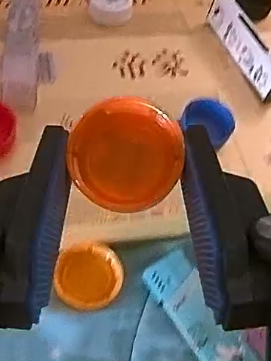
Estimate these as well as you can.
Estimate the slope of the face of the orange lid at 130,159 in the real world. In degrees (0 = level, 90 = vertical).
45 deg.
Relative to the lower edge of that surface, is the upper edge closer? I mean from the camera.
Yep.
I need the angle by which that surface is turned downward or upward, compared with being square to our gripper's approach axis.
20 deg upward.
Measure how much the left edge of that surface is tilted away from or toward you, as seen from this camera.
1 deg away from me.
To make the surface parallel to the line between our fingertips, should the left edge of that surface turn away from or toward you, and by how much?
Turn it 2 deg toward me.
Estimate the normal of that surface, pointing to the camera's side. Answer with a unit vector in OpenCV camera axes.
(-0.01, 0.27, -0.96)
